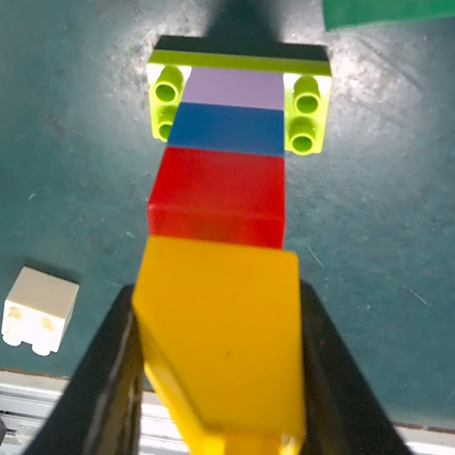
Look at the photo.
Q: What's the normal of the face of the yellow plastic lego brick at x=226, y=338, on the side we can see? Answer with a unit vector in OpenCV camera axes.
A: (-0.01, -0.48, -0.88)
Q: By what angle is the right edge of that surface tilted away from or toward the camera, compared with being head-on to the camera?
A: 1 degree toward
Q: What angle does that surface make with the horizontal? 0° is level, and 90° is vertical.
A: 78 degrees
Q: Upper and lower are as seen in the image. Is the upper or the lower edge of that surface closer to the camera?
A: Lower
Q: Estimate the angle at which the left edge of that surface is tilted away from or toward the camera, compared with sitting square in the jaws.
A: 3 degrees away
